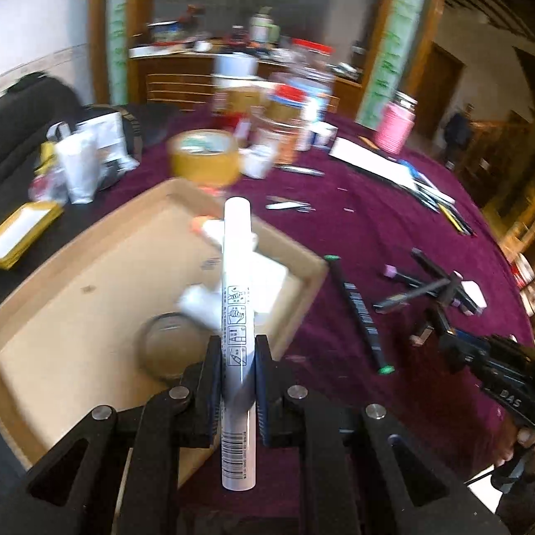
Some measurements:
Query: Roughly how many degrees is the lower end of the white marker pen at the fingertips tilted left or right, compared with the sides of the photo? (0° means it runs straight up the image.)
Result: 0°
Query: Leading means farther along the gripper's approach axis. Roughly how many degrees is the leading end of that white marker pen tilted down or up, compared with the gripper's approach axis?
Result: 57° up
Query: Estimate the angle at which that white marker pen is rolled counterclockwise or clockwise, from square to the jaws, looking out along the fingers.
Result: 0°
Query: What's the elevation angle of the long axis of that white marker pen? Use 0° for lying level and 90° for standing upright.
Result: 17°
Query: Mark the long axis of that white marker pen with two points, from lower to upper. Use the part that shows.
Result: [238, 490] and [237, 197]
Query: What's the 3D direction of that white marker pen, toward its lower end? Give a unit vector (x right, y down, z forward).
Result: [0.04, 0.94, -0.33]
